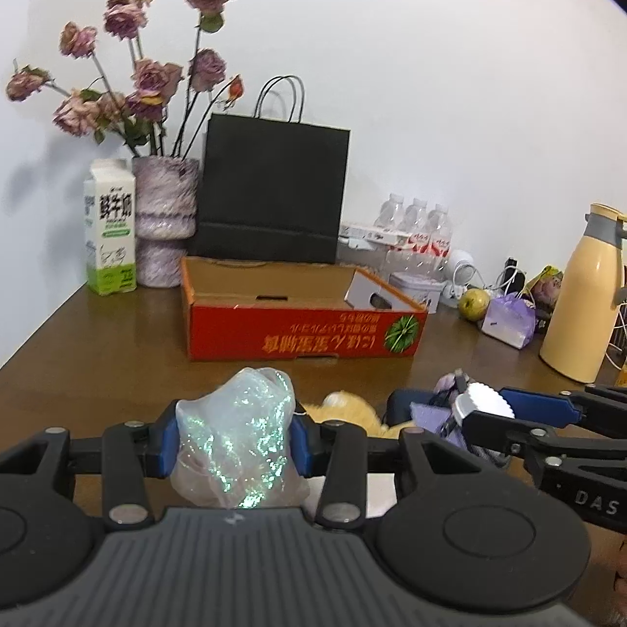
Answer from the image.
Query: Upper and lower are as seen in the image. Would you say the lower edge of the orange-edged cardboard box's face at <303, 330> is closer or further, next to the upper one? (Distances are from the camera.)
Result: Further
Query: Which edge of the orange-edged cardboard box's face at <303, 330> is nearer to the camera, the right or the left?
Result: The left edge
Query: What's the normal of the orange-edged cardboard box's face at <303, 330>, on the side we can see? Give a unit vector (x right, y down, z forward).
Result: [0.35, 0.43, -0.83]
